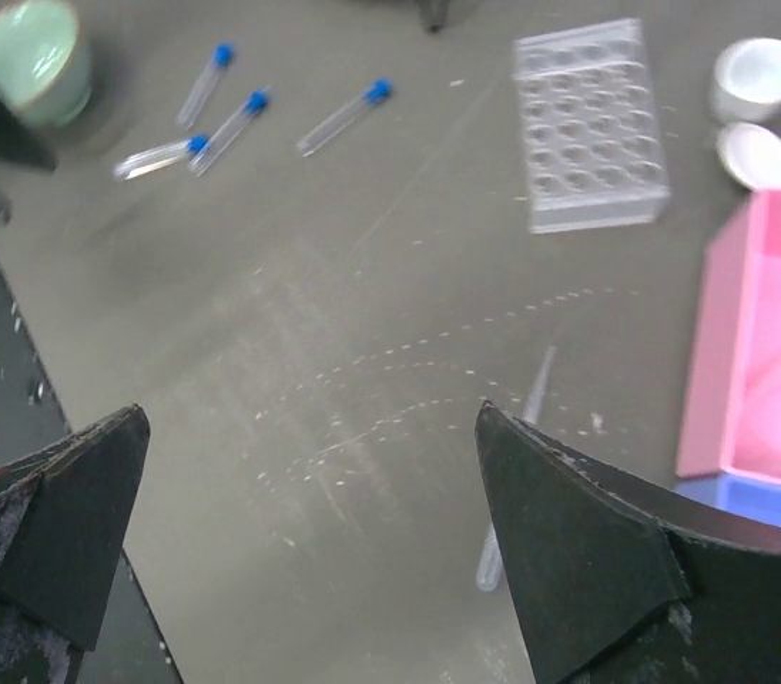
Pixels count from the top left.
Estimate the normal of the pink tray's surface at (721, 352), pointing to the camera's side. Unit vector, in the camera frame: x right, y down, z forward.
(-0.96, -0.20, 0.20)
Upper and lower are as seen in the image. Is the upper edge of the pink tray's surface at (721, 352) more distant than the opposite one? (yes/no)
yes
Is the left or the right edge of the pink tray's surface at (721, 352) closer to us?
the right edge
